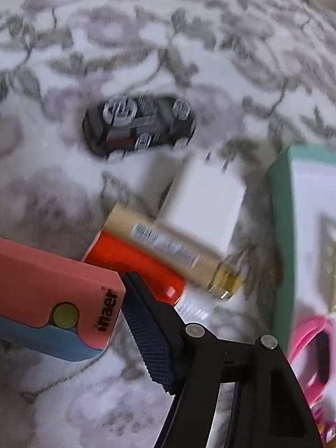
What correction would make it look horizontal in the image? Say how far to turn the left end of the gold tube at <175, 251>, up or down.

turn it down by 32°

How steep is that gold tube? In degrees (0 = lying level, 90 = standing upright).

0°

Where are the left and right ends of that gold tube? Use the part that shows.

<110, 212> and <238, 290>

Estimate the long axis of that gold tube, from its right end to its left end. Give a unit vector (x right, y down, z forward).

[-0.86, -0.50, -0.07]

